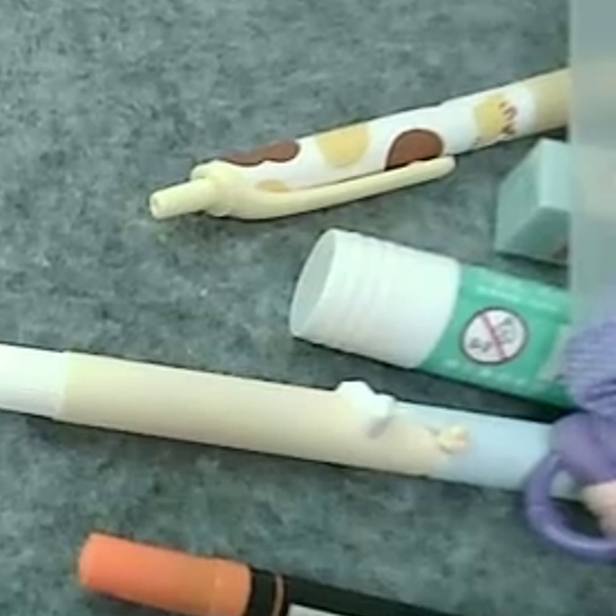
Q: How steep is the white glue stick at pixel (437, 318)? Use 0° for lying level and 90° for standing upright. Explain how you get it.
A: Ends: right (589, 364); left (299, 276)
Axis, left to right (right, down, forward): [0.93, 0.32, 0.20]
Up: [0.35, -0.49, -0.80]
Result: 0°
